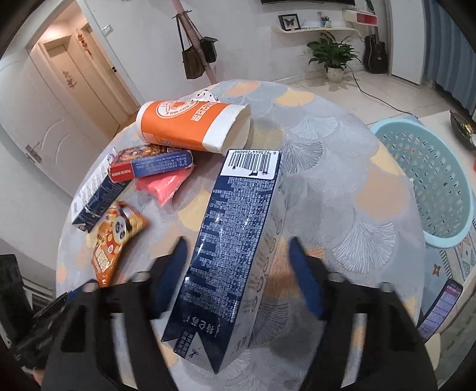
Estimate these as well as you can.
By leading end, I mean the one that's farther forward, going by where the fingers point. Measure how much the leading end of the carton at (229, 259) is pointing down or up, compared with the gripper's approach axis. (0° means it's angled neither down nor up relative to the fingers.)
Up by 52 degrees
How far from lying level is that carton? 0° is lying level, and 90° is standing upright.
1 degree
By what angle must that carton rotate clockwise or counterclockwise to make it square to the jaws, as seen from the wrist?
Turn it counterclockwise by 19 degrees
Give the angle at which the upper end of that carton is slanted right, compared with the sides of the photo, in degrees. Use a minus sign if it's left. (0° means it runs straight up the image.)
16
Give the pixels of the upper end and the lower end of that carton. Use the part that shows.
(261, 146) and (196, 367)
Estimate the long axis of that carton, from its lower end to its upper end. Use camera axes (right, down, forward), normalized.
[0.27, -0.89, 0.38]
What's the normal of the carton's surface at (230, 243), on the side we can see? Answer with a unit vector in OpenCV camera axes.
[-0.29, -0.44, -0.85]
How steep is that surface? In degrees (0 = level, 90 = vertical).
2 degrees
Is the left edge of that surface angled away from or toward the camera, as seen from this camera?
Away
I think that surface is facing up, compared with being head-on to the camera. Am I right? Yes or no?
Yes
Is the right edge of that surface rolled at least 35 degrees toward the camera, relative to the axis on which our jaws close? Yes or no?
No
